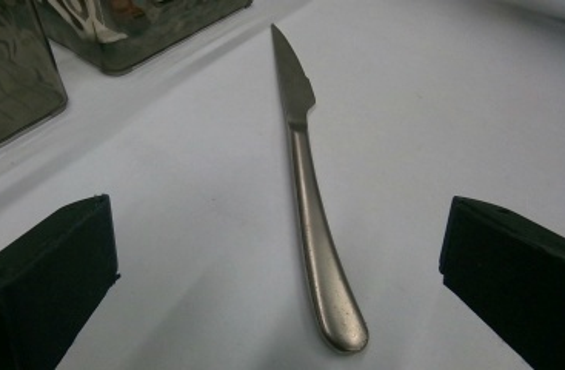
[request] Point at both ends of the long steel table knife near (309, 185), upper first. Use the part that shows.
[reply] (281, 23) and (336, 353)
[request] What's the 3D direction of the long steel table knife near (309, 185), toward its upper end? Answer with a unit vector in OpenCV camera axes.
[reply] x=-0.08, y=-0.79, z=0.61
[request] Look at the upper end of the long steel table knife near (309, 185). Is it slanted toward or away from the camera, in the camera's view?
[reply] Away.
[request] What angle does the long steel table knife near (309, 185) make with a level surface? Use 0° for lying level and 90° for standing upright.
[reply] 1°.
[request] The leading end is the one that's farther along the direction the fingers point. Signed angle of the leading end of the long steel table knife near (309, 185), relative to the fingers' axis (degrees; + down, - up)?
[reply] -35
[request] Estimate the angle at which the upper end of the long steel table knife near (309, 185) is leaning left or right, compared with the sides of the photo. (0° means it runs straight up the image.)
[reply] 9° left.
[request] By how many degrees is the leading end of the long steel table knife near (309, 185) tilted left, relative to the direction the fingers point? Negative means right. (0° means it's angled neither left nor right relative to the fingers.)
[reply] 1
